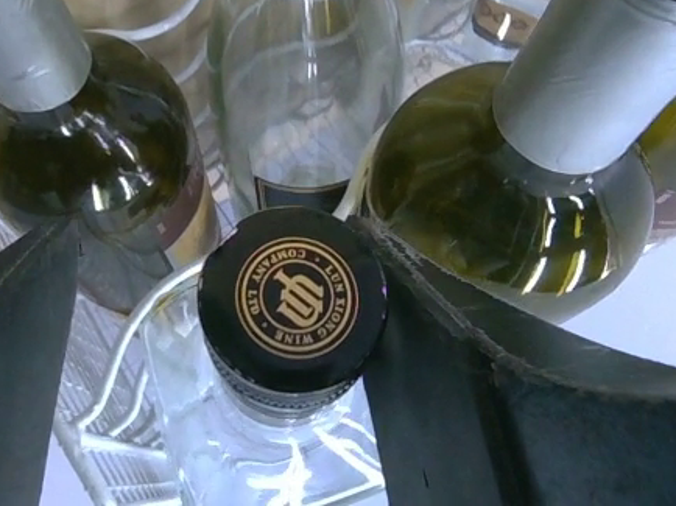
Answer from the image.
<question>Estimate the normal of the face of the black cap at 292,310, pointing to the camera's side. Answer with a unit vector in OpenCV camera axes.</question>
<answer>[0.23, -0.29, -0.93]</answer>
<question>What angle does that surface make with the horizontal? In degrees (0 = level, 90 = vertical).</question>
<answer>86°</answer>
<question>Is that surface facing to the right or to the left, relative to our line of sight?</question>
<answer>to the right</answer>
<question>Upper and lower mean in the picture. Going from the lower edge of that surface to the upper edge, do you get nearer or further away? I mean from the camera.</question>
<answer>further away</answer>
